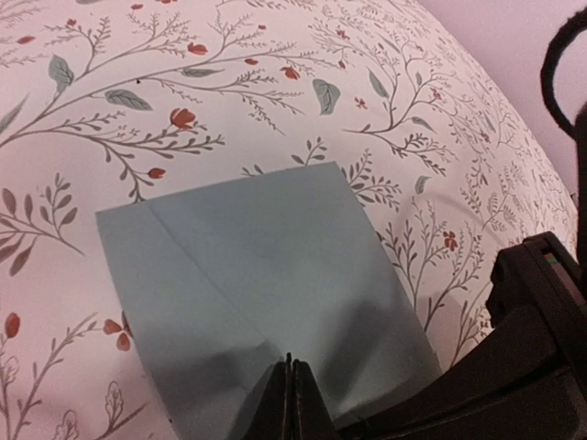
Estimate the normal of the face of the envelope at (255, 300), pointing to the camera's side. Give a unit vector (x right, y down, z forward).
x=0.43, y=-0.40, z=-0.81
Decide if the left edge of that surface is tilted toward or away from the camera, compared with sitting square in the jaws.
toward
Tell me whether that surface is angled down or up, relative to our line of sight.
up
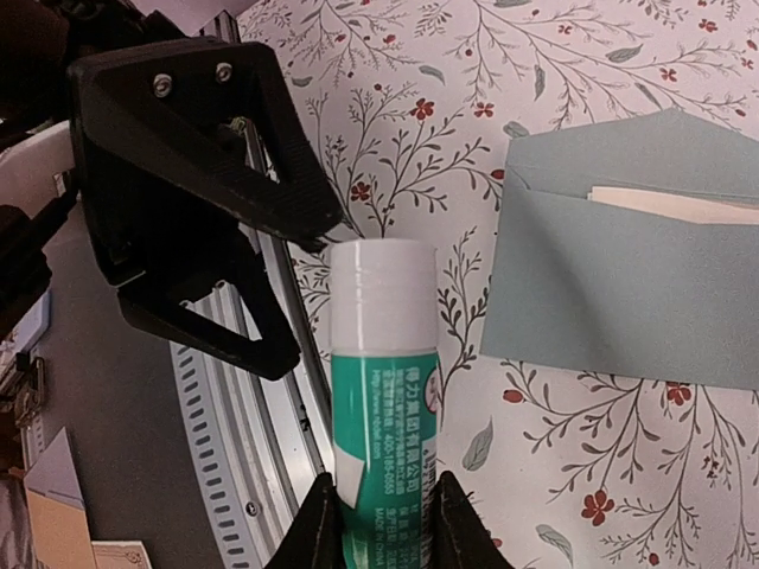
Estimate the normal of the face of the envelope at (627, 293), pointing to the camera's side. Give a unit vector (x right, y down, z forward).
x=-0.38, y=-0.25, z=-0.89
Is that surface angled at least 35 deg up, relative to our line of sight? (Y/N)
N
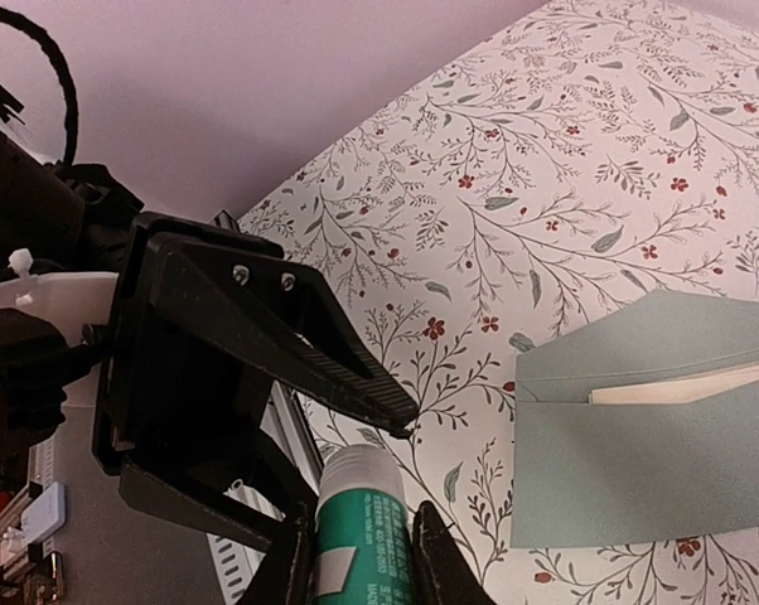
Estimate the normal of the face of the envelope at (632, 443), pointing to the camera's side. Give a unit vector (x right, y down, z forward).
x=-0.42, y=-0.51, z=-0.75
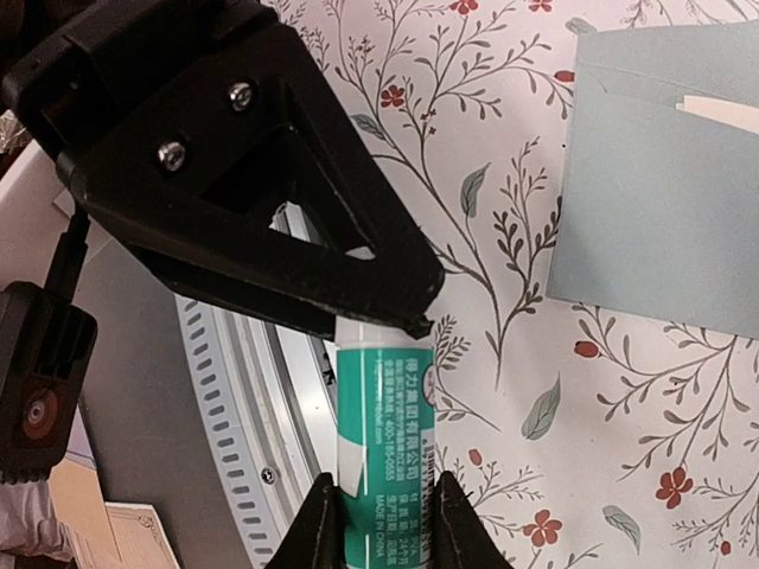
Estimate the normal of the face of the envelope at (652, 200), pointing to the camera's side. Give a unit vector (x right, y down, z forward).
x=-0.44, y=-0.11, z=-0.89
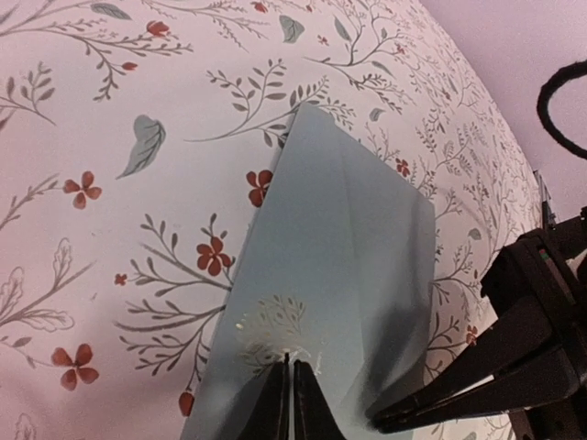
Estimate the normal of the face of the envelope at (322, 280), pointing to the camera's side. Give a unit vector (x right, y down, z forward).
x=0.53, y=-0.32, z=-0.79
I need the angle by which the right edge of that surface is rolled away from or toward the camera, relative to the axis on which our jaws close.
32 deg away
